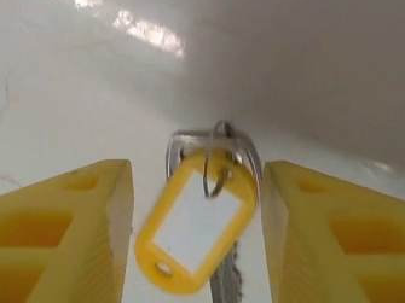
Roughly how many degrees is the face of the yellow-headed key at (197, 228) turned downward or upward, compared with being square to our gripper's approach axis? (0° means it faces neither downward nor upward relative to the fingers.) Up by 14 deg.
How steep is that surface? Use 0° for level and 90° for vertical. 1 deg.
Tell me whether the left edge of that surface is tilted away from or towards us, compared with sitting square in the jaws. Away.
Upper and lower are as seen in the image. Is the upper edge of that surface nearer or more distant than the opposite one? Nearer.
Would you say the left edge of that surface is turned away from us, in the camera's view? Yes.
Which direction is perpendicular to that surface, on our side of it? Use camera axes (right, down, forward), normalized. x=-0.27, y=0.46, z=-0.84
